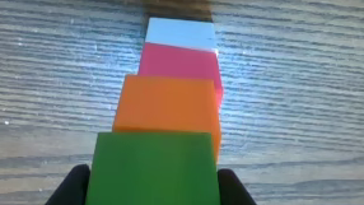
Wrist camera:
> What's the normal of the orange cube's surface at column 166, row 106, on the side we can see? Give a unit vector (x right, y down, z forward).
(0.07, -0.80, -0.60)
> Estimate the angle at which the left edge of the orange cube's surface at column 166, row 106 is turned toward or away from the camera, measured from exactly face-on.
4° toward.
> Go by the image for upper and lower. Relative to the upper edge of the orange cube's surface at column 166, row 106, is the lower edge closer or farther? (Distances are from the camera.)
Closer.
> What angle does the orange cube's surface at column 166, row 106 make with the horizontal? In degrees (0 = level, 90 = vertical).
84°.
